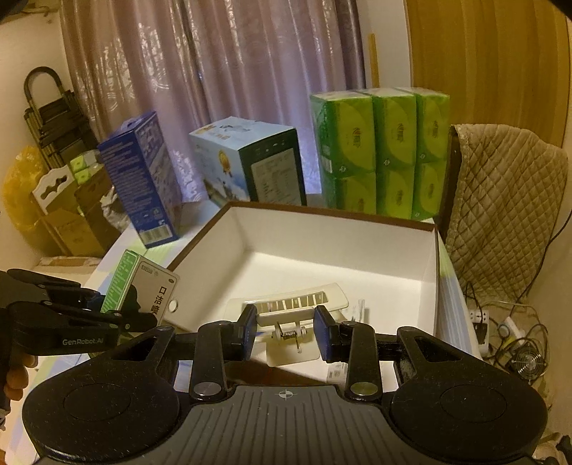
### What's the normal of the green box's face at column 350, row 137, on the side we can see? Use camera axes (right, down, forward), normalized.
(0.12, 0.56, -0.82)

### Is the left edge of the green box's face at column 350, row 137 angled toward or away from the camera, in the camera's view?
toward

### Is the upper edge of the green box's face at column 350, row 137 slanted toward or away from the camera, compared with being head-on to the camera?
toward

